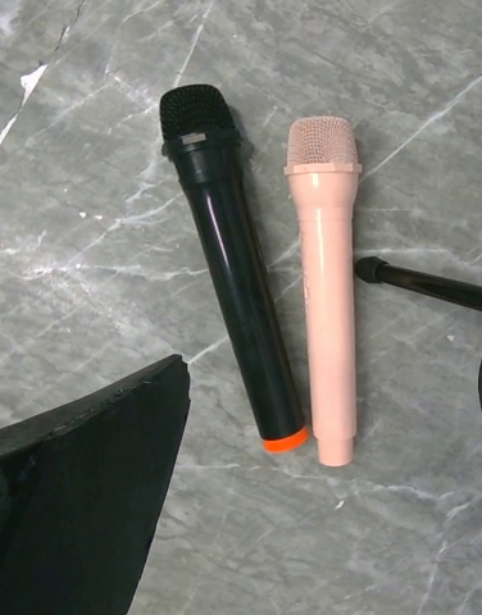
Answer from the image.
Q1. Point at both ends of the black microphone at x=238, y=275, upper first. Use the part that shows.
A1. x=184, y=85 and x=288, y=450

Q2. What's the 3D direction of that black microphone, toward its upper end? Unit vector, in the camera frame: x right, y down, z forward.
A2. [-0.27, -0.95, -0.18]

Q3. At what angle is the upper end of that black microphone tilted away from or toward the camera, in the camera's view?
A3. 8 degrees toward the camera

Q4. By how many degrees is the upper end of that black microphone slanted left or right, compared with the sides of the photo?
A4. 16 degrees left

